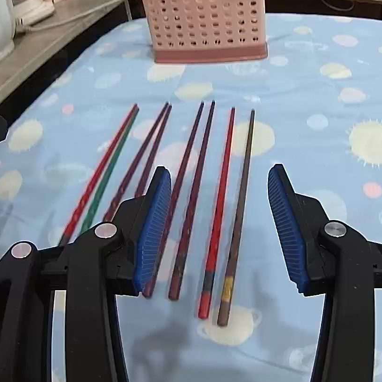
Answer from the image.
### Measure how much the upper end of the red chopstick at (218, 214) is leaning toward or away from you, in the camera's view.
35 degrees away from me

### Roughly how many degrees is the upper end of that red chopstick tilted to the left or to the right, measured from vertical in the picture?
8 degrees to the right

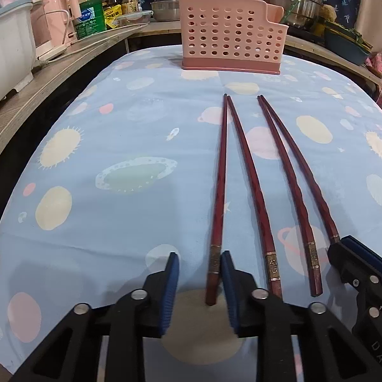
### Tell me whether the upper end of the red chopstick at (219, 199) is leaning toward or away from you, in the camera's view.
Away from me

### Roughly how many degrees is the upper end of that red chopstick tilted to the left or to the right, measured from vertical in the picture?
4 degrees to the right

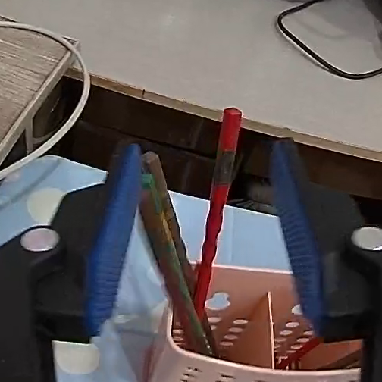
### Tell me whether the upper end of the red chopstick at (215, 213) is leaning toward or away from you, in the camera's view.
Toward me

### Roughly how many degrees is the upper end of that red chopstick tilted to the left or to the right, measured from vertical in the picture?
11 degrees to the right

